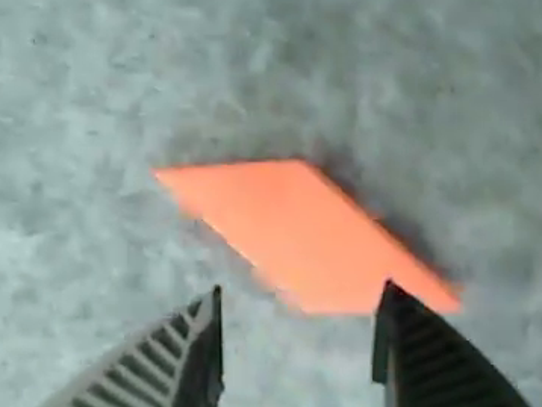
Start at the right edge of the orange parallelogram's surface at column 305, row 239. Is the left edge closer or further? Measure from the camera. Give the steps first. Normal (right, down, forward): (-0.22, 0.27, -0.94)
Result: further
